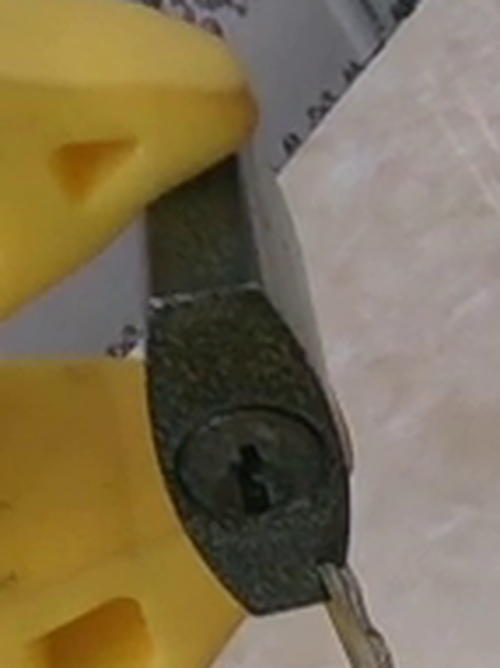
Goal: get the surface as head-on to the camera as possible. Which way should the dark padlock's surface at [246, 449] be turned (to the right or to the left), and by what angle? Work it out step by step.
Normal (right, down, forward): (0.03, 0.52, -0.85)
Result: turn it left by 2 degrees
